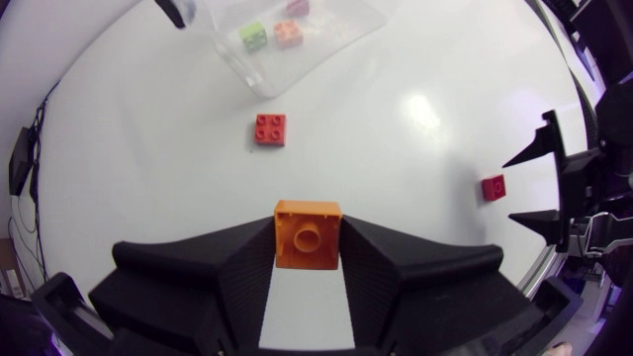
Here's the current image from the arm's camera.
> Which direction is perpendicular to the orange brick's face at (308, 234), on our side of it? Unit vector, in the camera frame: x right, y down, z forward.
[0.02, 0.17, -0.99]
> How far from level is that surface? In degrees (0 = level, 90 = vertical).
14 deg
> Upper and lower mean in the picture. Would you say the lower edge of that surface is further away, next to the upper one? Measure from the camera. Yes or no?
yes
